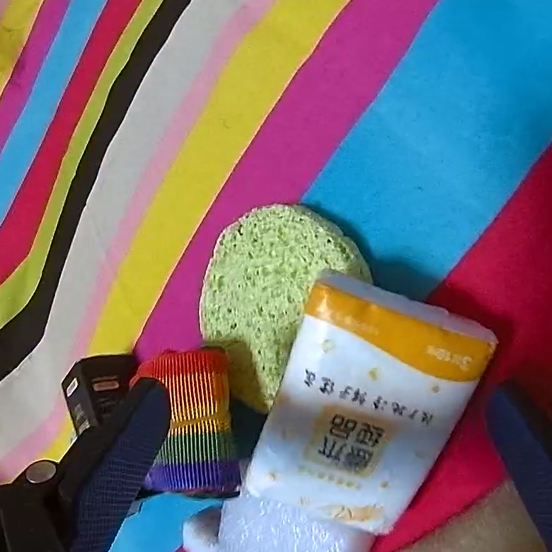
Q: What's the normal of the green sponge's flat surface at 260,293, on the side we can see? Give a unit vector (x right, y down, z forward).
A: (-0.65, -0.02, -0.76)
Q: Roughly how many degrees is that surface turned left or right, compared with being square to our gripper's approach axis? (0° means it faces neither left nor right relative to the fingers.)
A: Left by 36°
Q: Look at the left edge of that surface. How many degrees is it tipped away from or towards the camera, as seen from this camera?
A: Away by 43°
